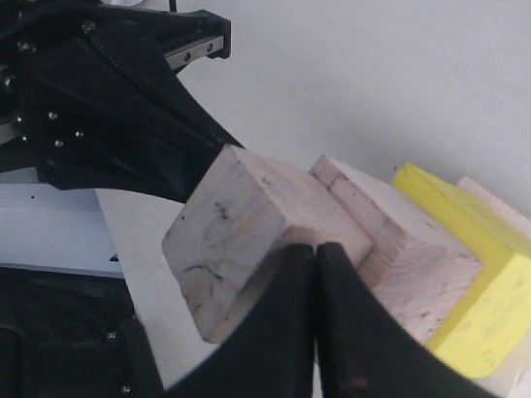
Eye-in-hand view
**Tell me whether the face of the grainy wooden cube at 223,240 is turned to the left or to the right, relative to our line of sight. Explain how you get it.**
Normal (right, down, forward): x=-0.72, y=-0.20, z=-0.66
Result: To the left

